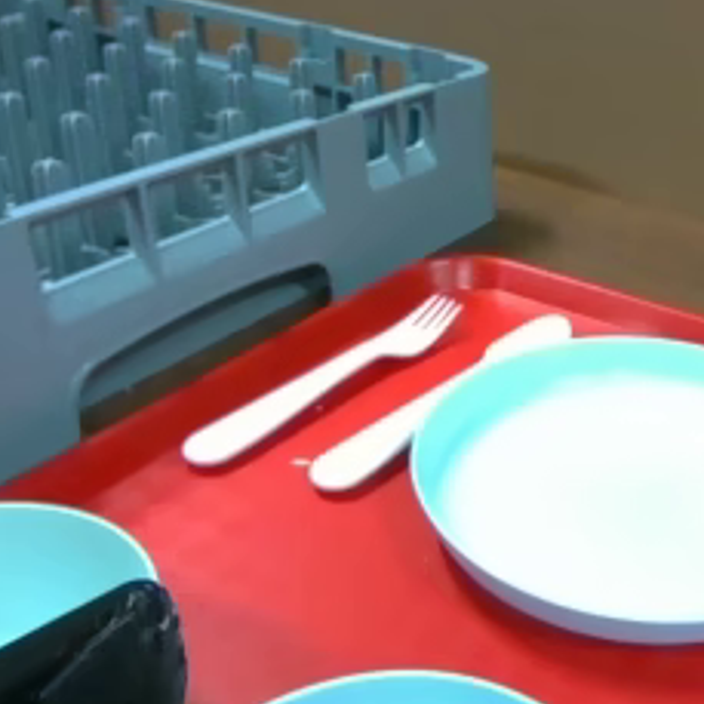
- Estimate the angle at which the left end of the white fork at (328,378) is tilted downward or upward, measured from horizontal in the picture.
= Down by 29°
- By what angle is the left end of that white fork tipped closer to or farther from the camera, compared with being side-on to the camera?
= Closer by 36°
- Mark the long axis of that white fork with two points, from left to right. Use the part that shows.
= (186,458) and (459,305)
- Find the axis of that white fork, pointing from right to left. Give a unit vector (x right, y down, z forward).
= (-0.70, 0.39, -0.59)
